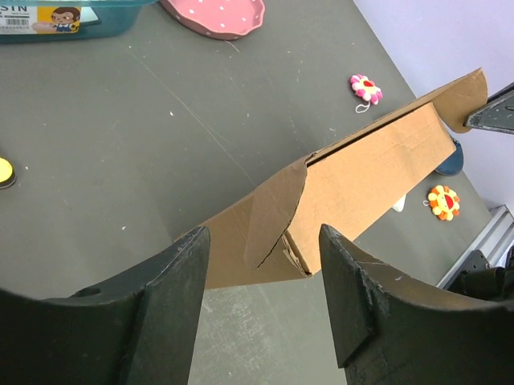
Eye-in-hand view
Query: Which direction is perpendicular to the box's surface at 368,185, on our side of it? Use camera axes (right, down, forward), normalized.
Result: [0.49, -0.28, -0.83]
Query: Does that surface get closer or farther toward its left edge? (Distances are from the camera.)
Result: closer
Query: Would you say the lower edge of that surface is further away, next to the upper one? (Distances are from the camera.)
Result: no
